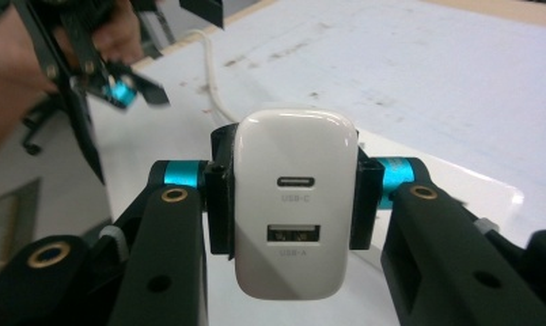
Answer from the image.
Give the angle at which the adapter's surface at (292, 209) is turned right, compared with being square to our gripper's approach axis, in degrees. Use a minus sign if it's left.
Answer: -3
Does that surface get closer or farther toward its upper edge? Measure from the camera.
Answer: closer
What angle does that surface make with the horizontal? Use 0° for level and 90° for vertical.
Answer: 54 degrees
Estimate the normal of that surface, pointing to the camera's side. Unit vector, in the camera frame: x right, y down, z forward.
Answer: [0.01, 0.18, -0.98]
